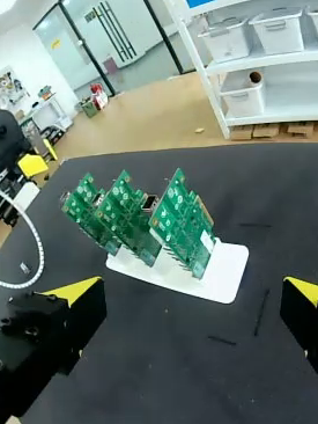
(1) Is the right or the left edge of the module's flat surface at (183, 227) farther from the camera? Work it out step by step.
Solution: Normal (right, down, forward): x=0.76, y=0.08, z=-0.65
Result: the right edge
